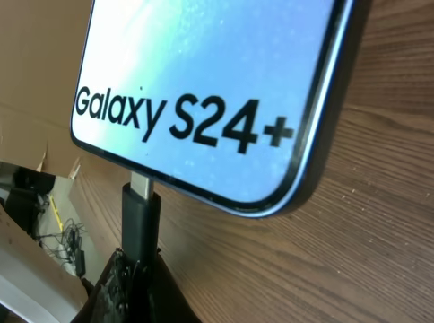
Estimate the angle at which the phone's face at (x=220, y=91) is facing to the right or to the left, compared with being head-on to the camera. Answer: 33° left.
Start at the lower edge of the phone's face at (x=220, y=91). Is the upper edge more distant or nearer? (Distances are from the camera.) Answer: More distant.
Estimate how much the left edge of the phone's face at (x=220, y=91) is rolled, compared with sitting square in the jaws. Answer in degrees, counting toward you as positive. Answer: -45
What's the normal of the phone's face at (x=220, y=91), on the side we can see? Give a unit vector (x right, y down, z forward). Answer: x=-0.53, y=-0.12, z=-0.84
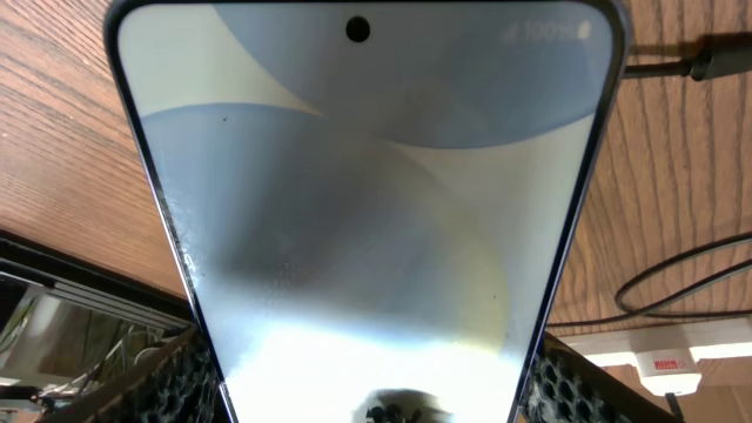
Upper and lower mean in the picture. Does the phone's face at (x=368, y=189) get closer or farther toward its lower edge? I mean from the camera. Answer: Farther.
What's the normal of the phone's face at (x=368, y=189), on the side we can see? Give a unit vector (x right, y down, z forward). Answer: x=-0.05, y=0.48, z=-0.87
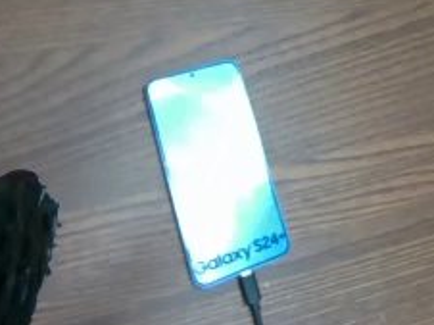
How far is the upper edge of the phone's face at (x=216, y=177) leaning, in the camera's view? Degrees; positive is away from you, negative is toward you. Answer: 5
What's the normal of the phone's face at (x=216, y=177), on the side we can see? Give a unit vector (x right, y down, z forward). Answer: x=0.15, y=-0.10, z=-0.98
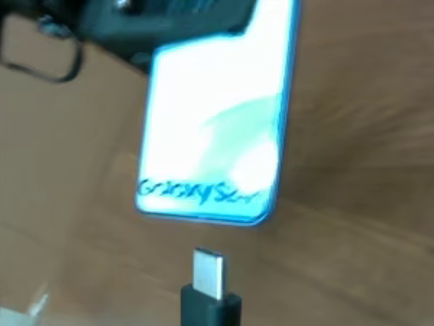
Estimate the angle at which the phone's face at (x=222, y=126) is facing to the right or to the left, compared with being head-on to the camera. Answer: 33° left.
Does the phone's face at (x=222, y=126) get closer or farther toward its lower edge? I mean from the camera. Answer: Closer.
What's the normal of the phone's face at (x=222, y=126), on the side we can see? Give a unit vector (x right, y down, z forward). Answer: x=-0.53, y=-0.22, z=-0.82
